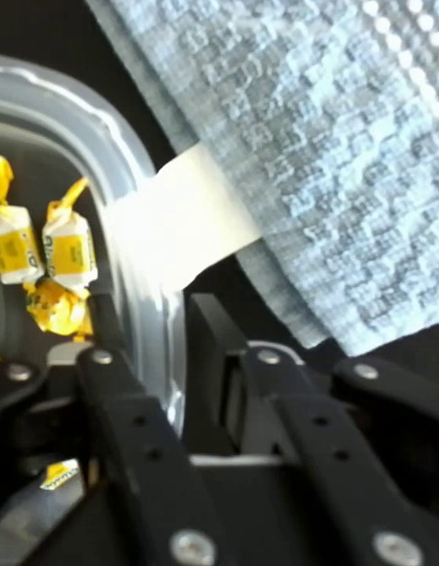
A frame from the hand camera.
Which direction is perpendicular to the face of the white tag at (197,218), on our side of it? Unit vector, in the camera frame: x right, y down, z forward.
x=0.08, y=0.23, z=-0.97
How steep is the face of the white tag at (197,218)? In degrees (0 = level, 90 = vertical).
4°
